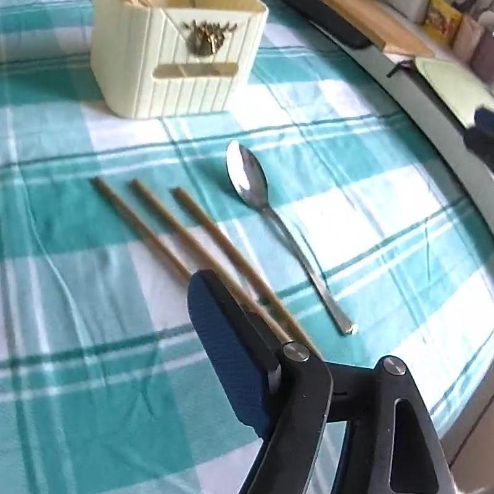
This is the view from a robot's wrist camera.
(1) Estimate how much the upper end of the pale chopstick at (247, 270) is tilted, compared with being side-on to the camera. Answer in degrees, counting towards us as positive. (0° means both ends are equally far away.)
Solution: -7
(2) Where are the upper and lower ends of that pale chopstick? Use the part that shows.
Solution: (174, 187) and (315, 354)
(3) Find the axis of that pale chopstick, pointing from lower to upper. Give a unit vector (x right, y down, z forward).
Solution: [-0.67, -0.73, 0.16]
